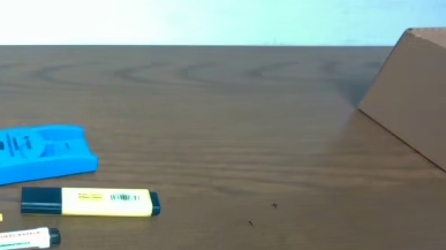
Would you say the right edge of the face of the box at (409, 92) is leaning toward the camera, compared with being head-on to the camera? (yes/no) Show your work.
Normal (right, down, forward): (-0.87, 0.09, -0.48)
Result: yes

